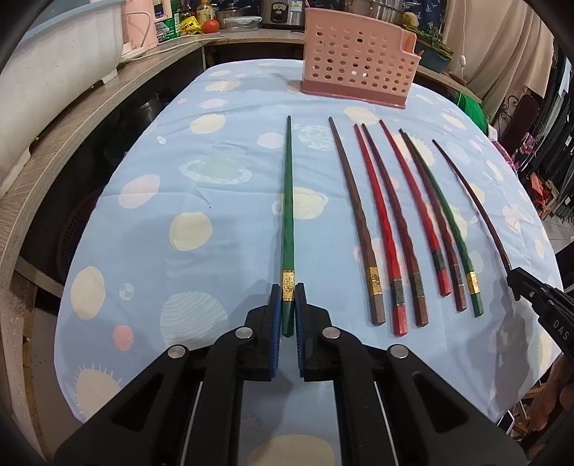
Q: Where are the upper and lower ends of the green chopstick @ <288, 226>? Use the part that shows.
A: <288, 115> and <288, 336>
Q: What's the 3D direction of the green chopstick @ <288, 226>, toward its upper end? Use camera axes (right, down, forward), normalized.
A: (0.01, -0.84, 0.54)
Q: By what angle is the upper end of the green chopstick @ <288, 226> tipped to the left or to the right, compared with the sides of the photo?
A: 0°
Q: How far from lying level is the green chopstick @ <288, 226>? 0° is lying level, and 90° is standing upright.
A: 2°
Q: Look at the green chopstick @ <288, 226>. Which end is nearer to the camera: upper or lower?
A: lower
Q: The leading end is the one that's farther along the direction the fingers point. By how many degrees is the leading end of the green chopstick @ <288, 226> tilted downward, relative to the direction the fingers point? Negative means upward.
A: -42
